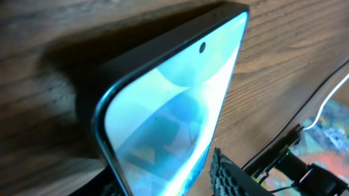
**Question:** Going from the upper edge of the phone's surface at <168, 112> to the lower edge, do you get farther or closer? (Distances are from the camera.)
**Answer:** Farther

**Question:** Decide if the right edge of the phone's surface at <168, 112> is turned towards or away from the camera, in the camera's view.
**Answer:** Away from the camera

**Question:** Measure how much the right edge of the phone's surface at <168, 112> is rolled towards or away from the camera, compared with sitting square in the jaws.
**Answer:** Away from the camera by 43 degrees

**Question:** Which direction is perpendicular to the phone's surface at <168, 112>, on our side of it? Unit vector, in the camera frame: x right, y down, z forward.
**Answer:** (0.68, 0.50, -0.54)

